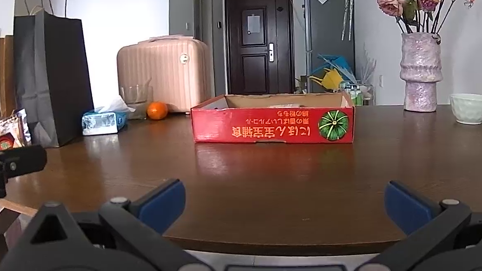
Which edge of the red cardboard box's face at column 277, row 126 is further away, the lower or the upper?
the lower edge
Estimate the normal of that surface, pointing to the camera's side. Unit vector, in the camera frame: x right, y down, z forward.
[-0.24, 0.30, -0.92]
